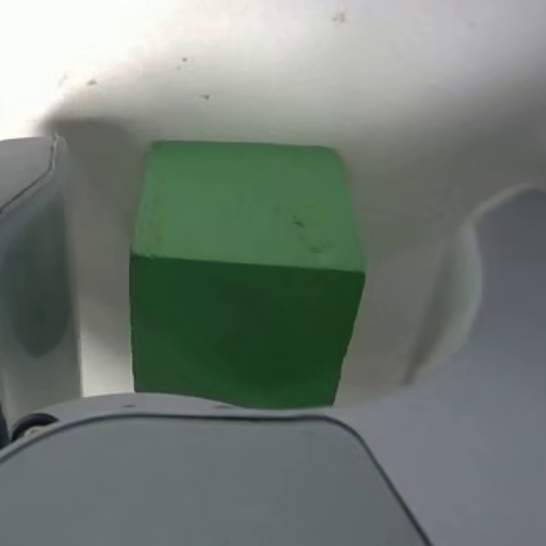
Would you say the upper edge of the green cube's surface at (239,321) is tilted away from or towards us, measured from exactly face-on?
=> towards
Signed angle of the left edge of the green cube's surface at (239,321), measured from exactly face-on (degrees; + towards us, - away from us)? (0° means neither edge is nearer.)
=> 1
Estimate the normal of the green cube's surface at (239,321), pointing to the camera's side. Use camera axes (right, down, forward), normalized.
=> x=0.06, y=0.59, z=-0.80
